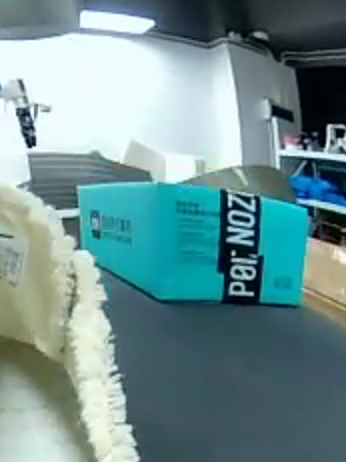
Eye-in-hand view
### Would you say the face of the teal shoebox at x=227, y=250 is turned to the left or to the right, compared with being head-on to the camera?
To the right

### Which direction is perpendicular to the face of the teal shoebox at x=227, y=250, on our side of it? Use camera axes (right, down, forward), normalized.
[0.45, 0.07, -0.89]

